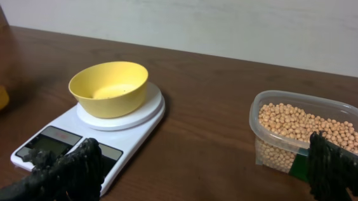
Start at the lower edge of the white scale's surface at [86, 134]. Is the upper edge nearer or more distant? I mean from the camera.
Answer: More distant
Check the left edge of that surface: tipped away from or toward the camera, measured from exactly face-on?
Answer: Away
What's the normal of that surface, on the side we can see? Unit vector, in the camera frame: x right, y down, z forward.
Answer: [-0.07, -0.76, -0.65]
